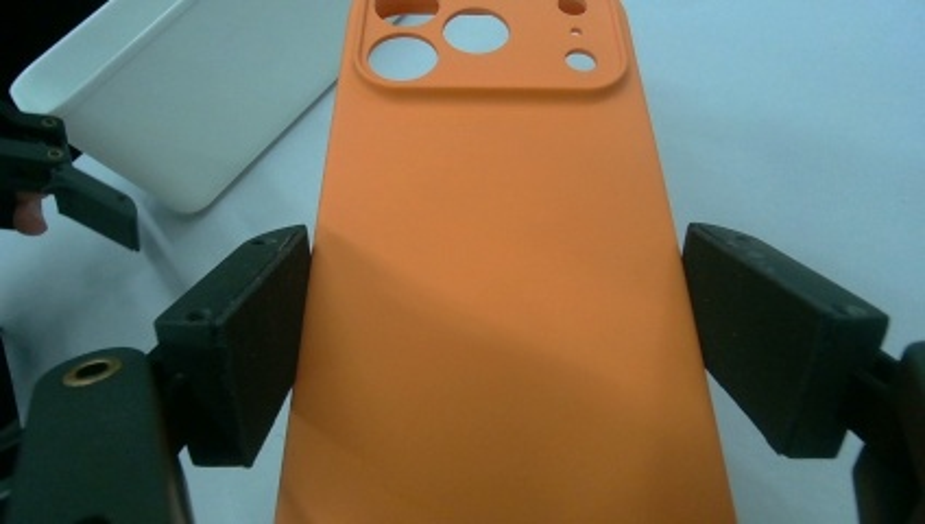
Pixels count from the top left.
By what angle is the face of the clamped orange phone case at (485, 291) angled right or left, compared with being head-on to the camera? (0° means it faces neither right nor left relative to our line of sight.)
2° right
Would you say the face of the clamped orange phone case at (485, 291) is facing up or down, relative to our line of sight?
Up
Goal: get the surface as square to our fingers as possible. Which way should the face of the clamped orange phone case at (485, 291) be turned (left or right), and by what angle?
Turn it 1° right
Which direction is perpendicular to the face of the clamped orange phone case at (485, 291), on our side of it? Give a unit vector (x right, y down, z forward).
[-0.01, -0.36, -0.93]
